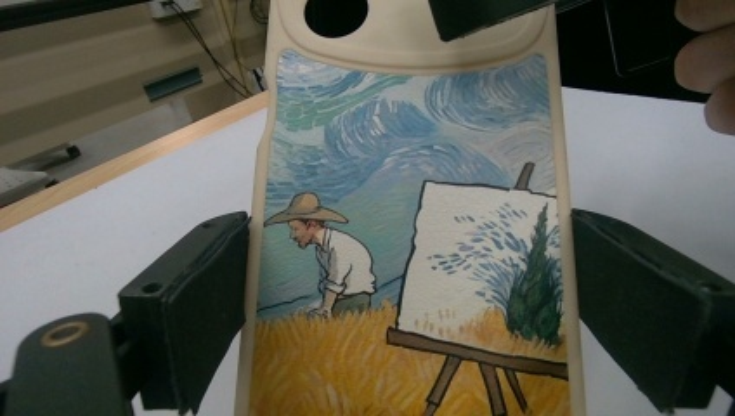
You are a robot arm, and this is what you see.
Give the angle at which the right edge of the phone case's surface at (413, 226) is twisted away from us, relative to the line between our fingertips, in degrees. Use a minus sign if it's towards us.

-2

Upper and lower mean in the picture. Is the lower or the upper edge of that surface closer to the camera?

the lower edge

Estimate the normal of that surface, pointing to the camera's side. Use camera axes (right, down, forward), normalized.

(-0.03, -0.19, -0.98)

